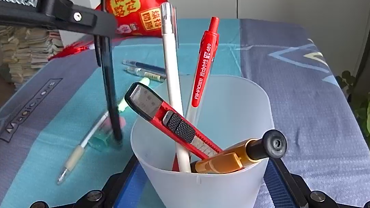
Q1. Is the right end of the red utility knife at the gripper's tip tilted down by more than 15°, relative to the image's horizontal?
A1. Yes

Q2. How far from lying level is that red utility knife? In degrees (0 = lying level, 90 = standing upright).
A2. 55°

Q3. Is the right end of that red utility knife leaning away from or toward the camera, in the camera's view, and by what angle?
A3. Away by 33°

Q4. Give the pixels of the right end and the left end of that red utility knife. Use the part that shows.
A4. (x=217, y=157) and (x=128, y=89)

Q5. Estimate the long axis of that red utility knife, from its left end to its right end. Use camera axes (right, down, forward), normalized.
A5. [0.65, 0.57, 0.50]

